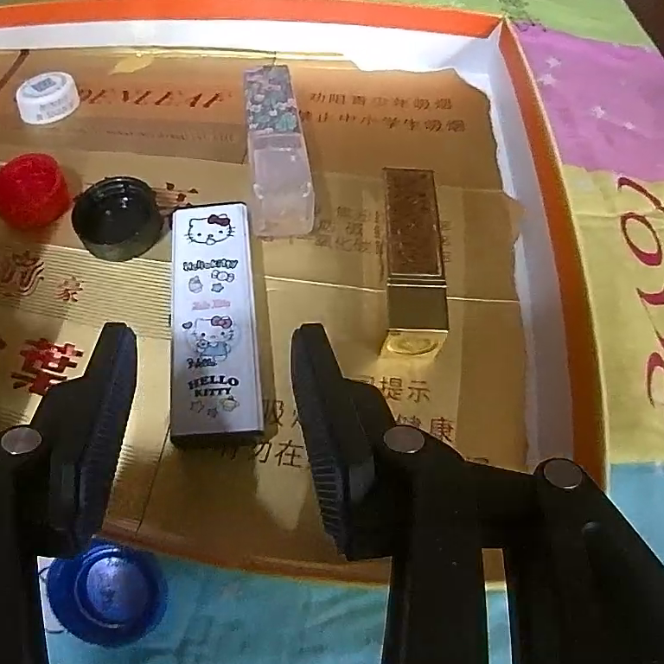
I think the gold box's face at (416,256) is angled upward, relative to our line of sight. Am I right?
Yep.
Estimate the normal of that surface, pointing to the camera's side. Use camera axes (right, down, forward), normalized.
(0.07, -0.42, -0.91)
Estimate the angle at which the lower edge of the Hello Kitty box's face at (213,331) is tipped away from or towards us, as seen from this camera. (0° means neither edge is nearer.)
26° towards us.
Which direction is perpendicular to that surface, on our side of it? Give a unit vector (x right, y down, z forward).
(0.05, -0.42, -0.90)
